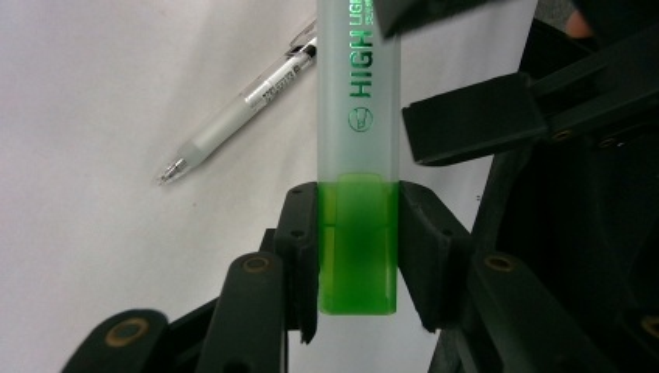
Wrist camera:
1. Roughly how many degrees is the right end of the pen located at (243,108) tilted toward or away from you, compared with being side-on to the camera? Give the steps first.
Ends: right (325,35); left (159,182)
Axis, left to right (right, down, forward): (0.72, -0.69, 0.11)
Result: 5° away.
